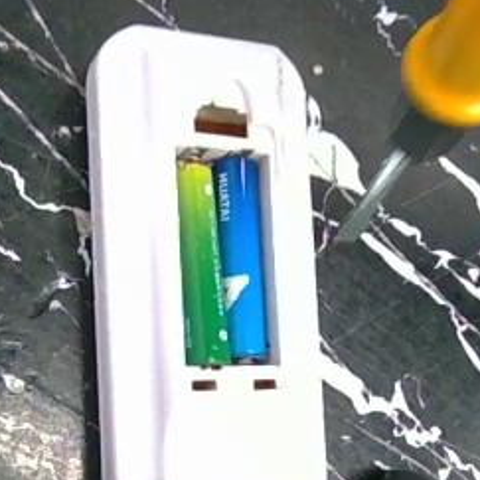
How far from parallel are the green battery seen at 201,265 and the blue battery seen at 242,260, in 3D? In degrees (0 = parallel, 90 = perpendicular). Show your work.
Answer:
Ends: upper 193,159; lower 208,365
Axis, lower to upper (right, down, forward): x=-0.08, y=-0.96, z=0.28
Other ends: upper 232,156; lower 252,359
Other axis, lower to upper: x=-0.10, y=-0.96, z=0.25
Result: 2°
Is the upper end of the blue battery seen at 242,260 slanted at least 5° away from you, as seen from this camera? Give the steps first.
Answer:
Ends: upper 232,156; lower 252,359
Axis, lower to upper (right, down, forward): x=-0.10, y=-0.96, z=0.25
Result: yes
